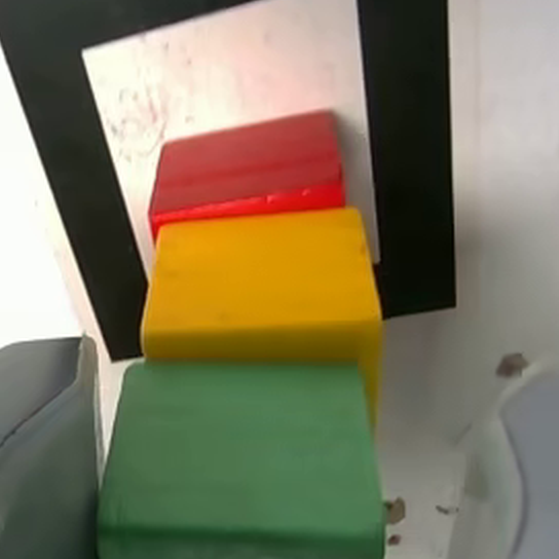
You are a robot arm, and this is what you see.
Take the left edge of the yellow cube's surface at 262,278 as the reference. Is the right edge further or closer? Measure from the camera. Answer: Closer
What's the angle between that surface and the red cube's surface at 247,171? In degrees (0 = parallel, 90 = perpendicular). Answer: 5°
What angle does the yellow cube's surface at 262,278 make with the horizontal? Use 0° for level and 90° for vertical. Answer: 89°
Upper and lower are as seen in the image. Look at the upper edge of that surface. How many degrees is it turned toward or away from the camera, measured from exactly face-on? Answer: 60° away from the camera
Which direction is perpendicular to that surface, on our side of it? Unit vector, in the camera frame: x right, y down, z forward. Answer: (-0.08, -0.86, -0.50)
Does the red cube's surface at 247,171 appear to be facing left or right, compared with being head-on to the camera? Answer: Left
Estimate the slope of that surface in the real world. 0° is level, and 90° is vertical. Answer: 89°
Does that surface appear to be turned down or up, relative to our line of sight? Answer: Up
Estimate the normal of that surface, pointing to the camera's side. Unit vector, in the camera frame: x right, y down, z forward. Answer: (-0.16, -0.84, -0.52)
